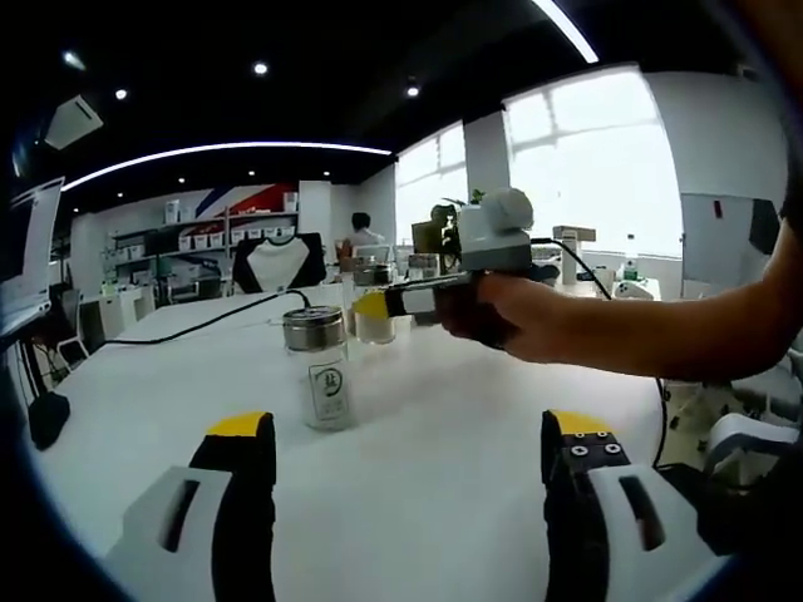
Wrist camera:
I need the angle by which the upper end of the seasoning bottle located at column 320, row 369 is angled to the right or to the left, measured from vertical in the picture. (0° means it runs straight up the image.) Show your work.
Ends: upper column 311, row 306; lower column 333, row 430
Result: 10° left
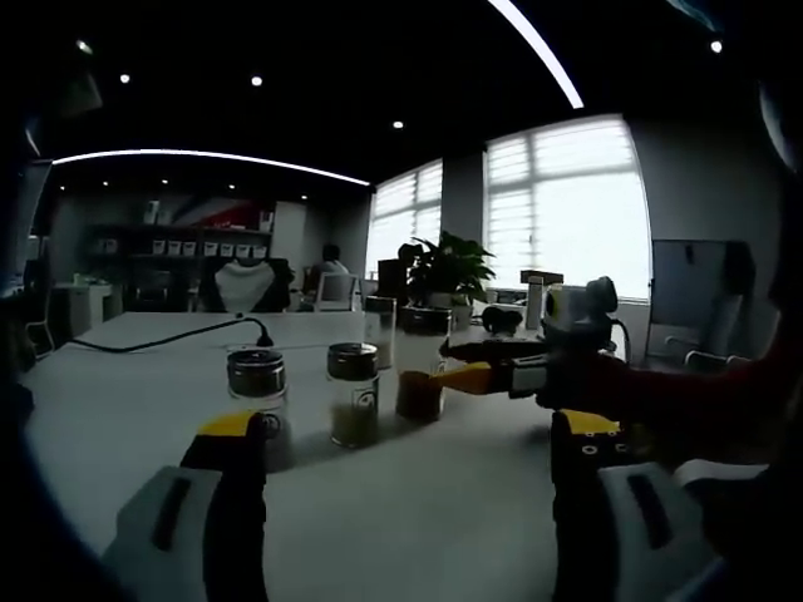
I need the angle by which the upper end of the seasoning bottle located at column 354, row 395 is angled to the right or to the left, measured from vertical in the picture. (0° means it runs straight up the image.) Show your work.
Ends: upper column 353, row 343; lower column 357, row 447
Result: 2° left
